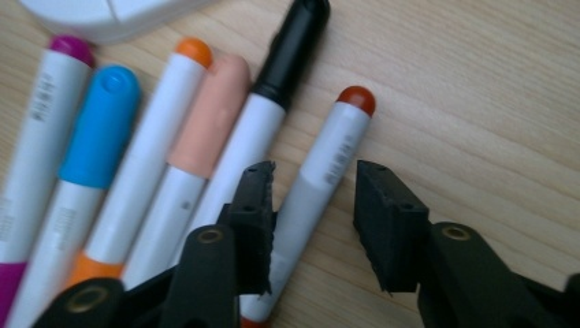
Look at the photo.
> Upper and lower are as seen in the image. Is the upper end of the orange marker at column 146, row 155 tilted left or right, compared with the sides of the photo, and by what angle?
right by 24°
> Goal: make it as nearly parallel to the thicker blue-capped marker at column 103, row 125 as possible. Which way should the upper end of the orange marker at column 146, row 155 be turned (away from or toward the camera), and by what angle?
turn it away from the camera by 3°
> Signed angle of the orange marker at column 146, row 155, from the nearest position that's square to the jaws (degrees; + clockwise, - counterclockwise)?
24
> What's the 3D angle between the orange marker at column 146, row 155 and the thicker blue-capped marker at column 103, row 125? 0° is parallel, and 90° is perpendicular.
6°
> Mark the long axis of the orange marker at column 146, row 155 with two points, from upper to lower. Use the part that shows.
column 198, row 39 and column 88, row 287
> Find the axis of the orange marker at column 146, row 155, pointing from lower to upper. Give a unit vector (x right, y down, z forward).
[0.38, -0.92, 0.07]
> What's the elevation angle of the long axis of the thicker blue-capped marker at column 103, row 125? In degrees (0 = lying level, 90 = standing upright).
0°
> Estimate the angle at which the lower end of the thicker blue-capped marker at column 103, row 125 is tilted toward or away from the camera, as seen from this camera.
toward the camera by 1°
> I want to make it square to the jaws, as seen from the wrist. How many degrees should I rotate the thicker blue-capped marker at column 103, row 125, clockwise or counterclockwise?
turn it counterclockwise by 18°
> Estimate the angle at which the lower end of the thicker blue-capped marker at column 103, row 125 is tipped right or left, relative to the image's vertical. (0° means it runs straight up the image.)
left by 19°
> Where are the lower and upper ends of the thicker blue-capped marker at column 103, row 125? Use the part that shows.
column 82, row 185 and column 124, row 67
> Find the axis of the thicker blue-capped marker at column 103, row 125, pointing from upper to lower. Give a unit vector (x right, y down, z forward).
[-0.29, 0.96, -0.08]
